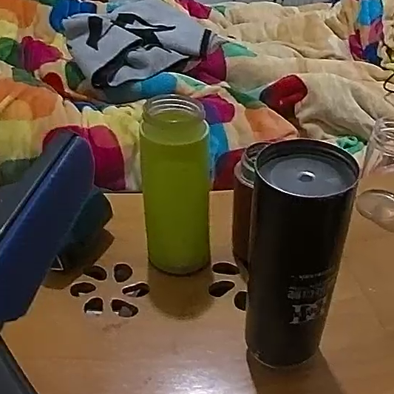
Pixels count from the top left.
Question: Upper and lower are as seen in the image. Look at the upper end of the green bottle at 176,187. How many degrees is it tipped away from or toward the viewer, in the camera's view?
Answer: toward by 36°

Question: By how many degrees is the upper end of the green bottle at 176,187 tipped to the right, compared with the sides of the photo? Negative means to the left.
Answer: -2

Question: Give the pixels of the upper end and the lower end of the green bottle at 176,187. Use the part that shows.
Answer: 174,98 and 181,276

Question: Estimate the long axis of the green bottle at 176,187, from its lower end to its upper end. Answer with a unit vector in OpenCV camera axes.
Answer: (0.00, -0.81, -0.58)

